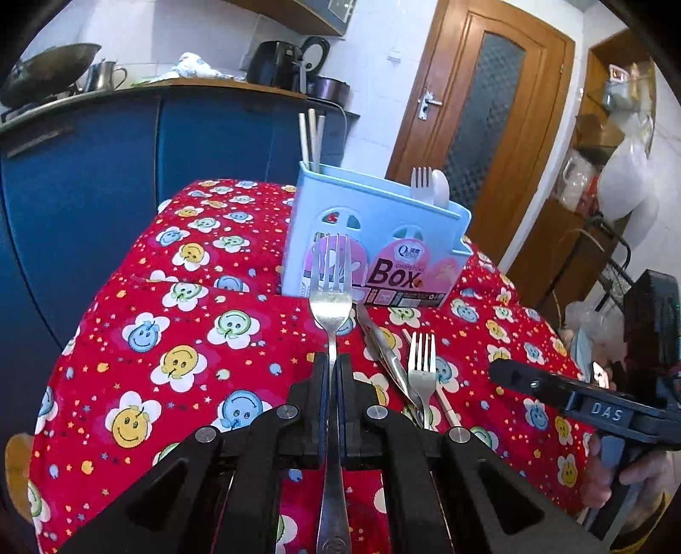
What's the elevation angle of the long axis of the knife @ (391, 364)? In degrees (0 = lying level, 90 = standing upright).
2 deg

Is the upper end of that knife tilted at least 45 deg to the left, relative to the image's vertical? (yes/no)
no

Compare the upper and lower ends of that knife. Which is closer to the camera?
the lower end

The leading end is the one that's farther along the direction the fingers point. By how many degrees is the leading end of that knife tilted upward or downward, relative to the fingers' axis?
upward by 30 deg

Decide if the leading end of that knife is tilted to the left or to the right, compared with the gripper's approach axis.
to the left

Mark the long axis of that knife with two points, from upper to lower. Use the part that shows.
(354, 304) and (427, 423)

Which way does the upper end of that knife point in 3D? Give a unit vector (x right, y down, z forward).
x=-0.39, y=-0.62, z=0.68

